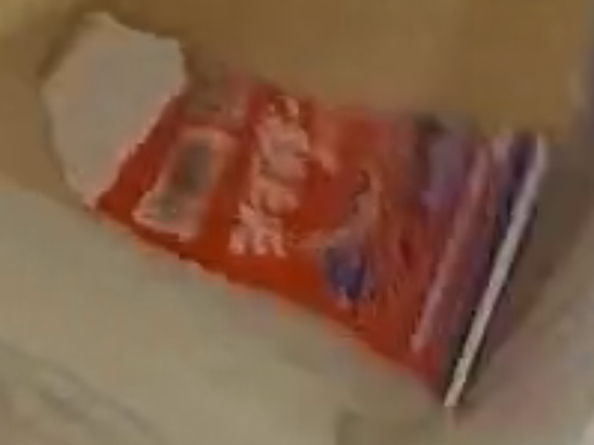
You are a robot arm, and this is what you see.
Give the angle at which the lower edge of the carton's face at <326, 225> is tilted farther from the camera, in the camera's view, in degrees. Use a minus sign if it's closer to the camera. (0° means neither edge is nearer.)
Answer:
3
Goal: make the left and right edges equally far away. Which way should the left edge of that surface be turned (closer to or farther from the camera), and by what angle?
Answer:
Turn it 4° closer to the camera
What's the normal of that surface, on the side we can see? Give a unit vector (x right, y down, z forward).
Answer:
[-0.08, 0.04, -1.00]
